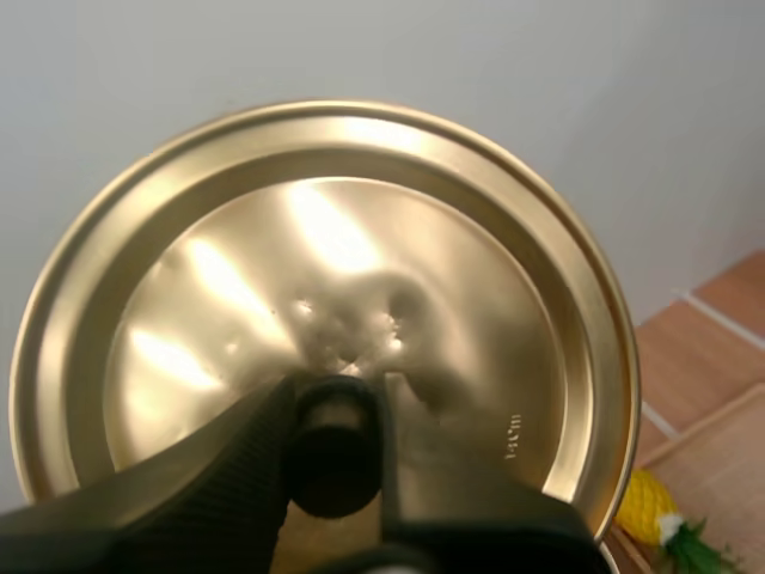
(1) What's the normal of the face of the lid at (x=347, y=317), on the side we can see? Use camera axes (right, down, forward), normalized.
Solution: x=0.03, y=0.05, z=-1.00
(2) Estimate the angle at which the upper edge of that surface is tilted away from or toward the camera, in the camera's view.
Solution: Toward the camera by 6 deg
